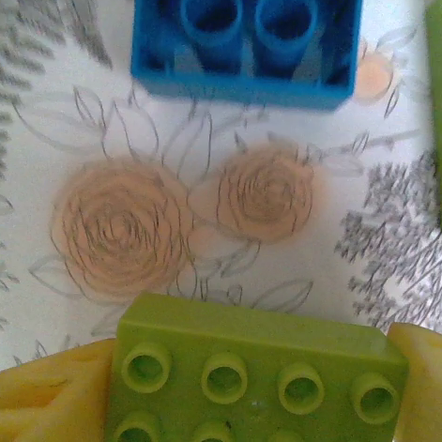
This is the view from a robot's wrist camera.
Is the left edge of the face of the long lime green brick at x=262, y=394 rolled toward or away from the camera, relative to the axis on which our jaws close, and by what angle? 0°
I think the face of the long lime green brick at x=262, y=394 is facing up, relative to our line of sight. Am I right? no
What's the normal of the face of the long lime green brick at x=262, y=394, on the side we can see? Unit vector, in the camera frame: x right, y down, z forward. x=-0.09, y=0.11, z=-0.99
